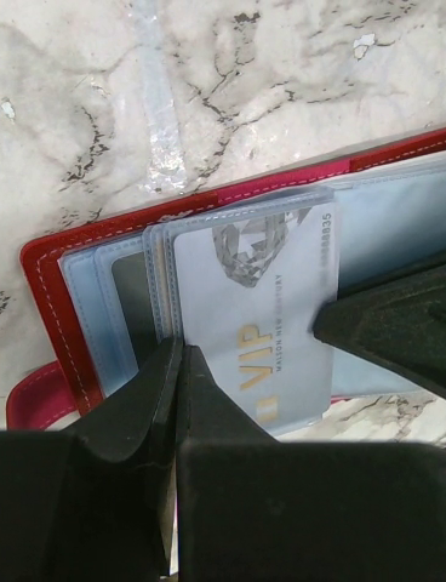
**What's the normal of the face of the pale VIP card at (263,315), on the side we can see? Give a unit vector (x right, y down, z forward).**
(0.35, 0.45, -0.82)

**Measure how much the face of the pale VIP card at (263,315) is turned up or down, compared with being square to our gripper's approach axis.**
21 degrees up

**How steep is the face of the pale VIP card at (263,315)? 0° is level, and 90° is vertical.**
3 degrees

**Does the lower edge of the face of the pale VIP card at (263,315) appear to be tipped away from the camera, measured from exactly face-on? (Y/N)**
Y

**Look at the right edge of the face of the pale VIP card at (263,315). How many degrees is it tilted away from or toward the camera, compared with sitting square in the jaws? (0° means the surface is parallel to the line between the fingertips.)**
18 degrees away from the camera

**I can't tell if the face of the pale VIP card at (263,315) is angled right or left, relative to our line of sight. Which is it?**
right

